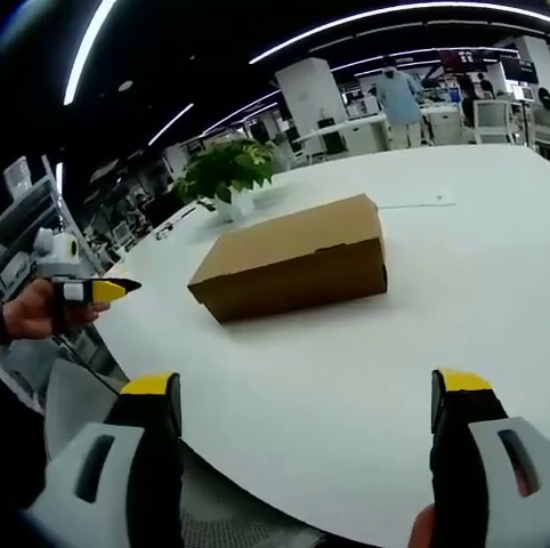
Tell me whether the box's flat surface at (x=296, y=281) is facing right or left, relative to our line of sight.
left
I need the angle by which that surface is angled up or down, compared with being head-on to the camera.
down by 42 degrees
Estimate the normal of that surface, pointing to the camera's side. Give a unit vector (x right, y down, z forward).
x=-0.18, y=0.64, z=-0.75
